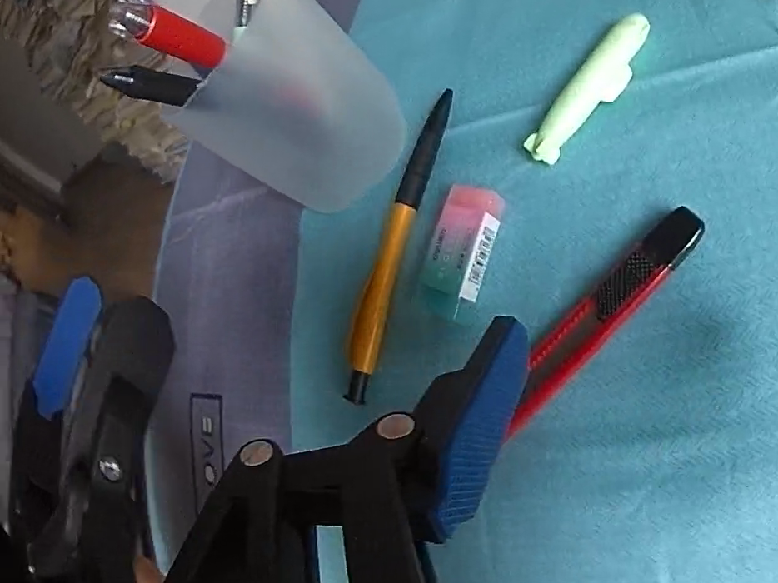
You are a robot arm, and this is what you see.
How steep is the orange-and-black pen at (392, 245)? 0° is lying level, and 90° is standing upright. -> 0 degrees
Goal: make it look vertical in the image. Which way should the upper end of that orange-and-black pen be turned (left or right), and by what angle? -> turn it 17 degrees left
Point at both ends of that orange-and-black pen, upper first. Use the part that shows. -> (449, 91) and (351, 403)
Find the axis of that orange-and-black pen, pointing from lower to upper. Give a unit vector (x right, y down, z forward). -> (0.30, -0.95, 0.03)
